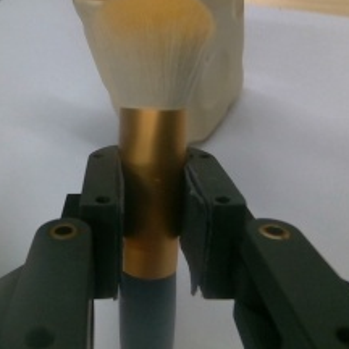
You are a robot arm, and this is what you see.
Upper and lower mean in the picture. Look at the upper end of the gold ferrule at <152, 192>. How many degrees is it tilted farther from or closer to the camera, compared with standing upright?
34° farther from the camera
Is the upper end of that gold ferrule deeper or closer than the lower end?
closer
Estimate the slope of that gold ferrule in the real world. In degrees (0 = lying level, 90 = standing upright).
52°
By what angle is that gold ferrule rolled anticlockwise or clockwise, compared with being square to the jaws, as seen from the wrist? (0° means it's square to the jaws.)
2° anticlockwise
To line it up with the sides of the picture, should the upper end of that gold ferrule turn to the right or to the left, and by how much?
0°
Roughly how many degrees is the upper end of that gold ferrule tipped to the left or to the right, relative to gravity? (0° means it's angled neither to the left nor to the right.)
22° to the right
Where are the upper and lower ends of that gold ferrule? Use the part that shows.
<151, 109> and <152, 279>
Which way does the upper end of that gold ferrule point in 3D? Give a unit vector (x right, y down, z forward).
x=0.02, y=-0.96, z=-0.29
